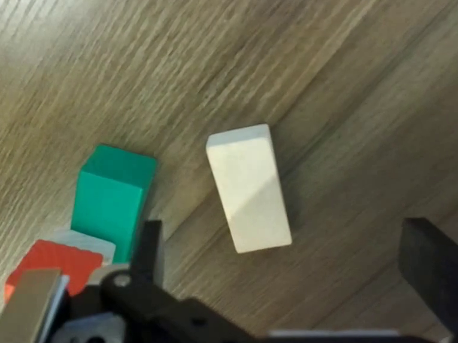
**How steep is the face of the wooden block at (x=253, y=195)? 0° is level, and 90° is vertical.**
1°

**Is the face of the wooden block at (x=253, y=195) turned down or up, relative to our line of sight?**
down

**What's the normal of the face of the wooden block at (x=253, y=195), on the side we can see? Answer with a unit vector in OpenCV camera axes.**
[-0.02, 0.46, -0.89]

